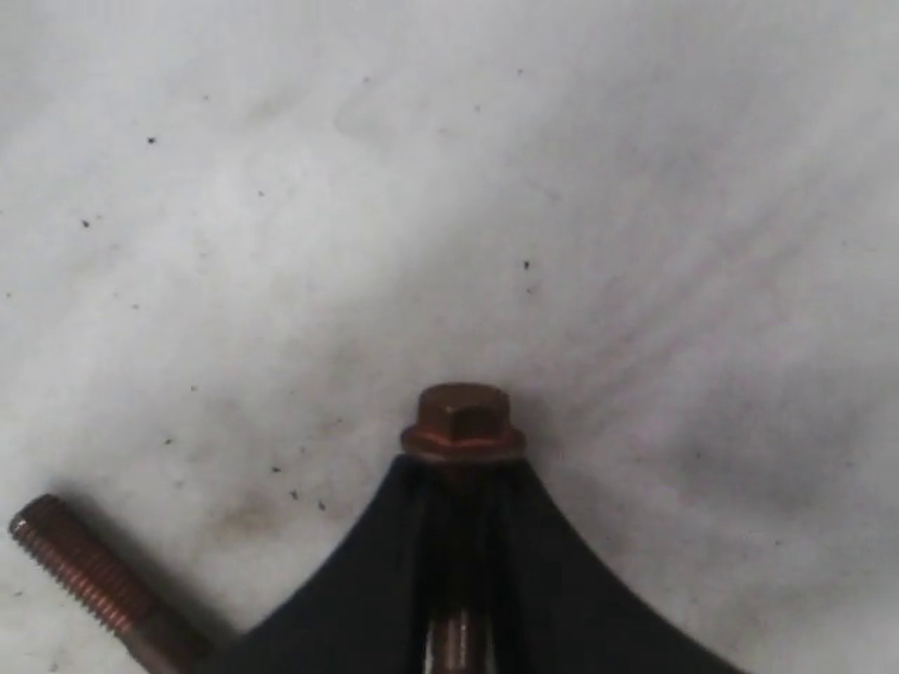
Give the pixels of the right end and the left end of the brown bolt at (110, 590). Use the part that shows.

(195, 671) and (25, 507)

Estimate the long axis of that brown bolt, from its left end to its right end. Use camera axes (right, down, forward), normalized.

x=0.72, y=0.69, z=0.03

